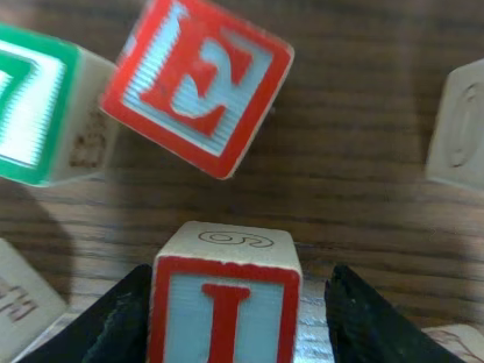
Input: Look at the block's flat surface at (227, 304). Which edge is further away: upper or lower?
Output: the lower edge
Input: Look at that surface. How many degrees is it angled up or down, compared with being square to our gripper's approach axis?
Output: 25° up
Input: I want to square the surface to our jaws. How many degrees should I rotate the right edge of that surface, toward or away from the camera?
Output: turn it 3° away from the camera
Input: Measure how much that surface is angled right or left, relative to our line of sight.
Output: 4° left
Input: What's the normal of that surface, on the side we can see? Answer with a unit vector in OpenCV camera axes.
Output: x=-0.03, y=0.08, z=-1.00
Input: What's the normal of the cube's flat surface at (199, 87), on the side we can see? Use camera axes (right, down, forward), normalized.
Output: x=-0.05, y=0.11, z=-0.99
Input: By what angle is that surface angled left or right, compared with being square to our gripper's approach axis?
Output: 4° left
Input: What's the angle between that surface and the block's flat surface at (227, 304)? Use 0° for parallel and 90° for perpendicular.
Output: 2°
